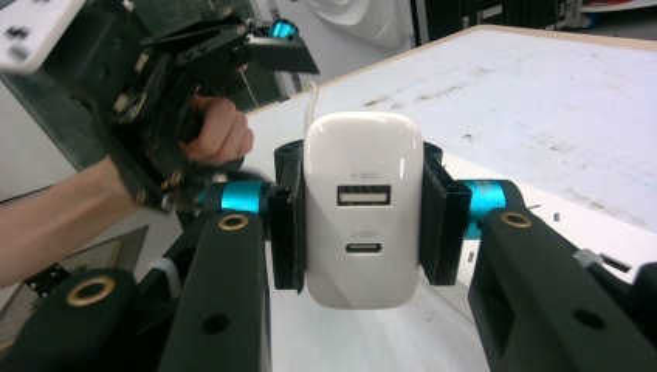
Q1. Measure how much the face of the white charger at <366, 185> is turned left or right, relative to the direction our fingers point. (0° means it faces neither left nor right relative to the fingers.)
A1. left by 3 degrees

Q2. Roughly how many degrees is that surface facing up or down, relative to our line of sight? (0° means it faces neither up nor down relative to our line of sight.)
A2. down by 7 degrees

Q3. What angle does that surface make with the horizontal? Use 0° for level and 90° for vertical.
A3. 63 degrees

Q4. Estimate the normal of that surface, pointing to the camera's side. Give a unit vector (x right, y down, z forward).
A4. (-0.05, 0.12, -0.99)

